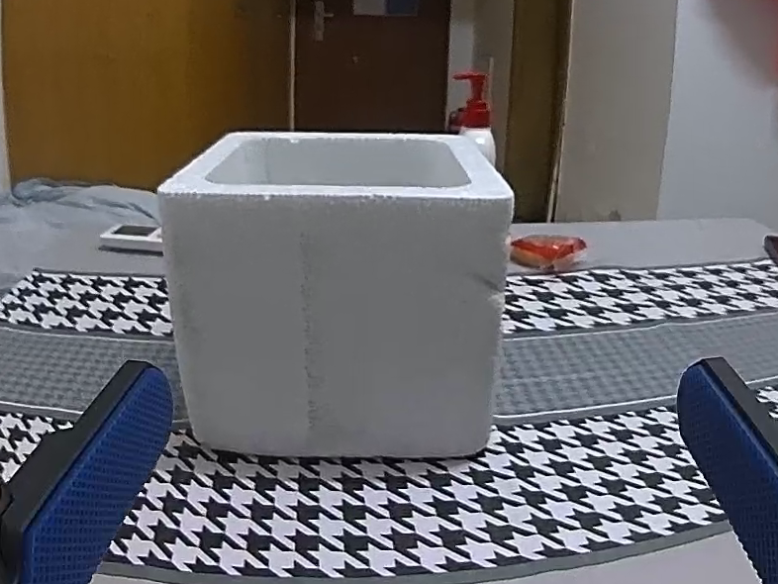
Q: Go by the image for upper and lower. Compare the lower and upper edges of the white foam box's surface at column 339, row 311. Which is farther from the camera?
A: The lower edge
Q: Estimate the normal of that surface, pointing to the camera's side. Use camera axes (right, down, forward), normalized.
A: x=0.03, y=0.42, z=-0.91
